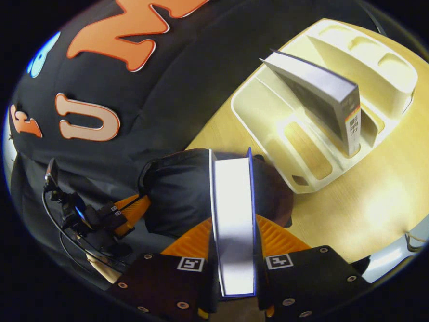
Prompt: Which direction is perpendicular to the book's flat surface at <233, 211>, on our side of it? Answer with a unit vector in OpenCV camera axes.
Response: (-0.17, -0.19, -0.97)

